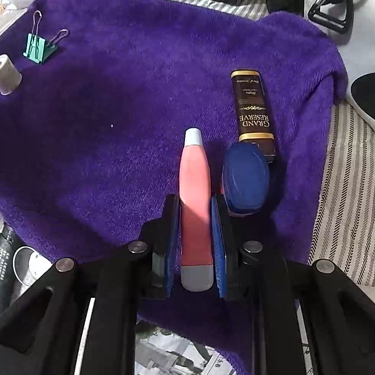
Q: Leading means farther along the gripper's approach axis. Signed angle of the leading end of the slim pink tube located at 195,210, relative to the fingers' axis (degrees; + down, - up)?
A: -52
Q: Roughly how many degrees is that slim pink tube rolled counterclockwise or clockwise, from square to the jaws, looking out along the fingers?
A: counterclockwise by 2 degrees
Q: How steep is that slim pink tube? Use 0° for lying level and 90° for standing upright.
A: 5 degrees
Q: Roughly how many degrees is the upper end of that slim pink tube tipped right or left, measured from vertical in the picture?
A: left by 1 degree
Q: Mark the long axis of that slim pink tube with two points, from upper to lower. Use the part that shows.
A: 193,128 and 197,291
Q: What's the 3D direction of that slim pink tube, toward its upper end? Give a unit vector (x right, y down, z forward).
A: x=-0.01, y=-0.98, z=0.20
